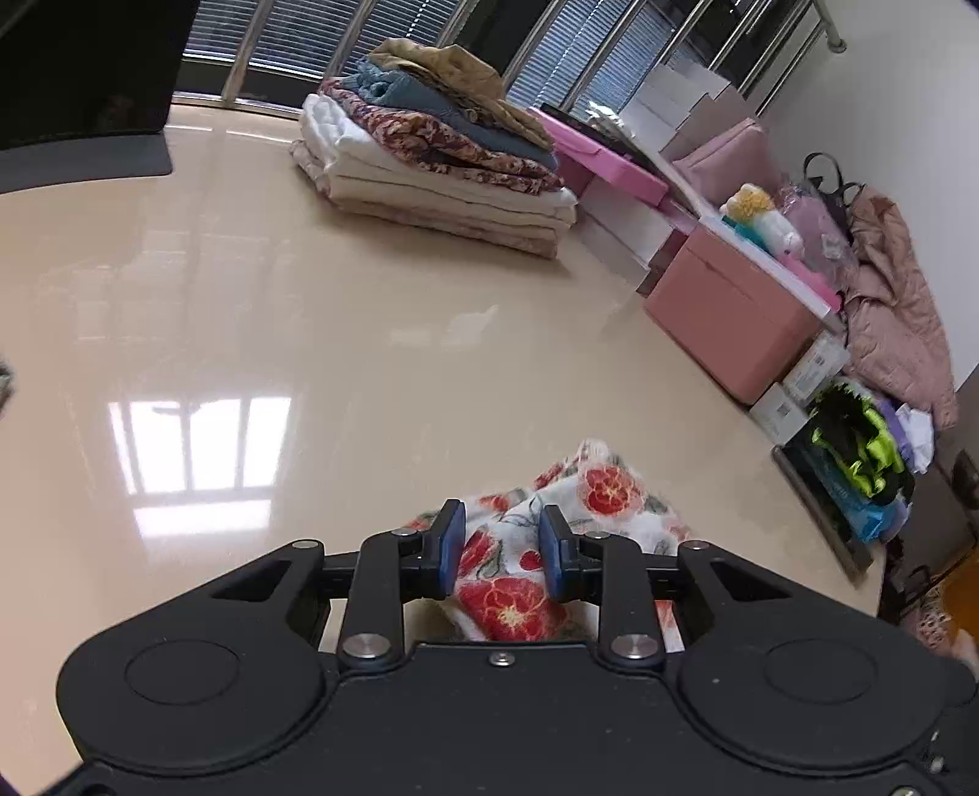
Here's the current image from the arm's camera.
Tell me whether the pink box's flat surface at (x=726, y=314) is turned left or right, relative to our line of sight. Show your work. Normal (right, down, forward): (-0.74, 0.03, -0.67)
Result: Left
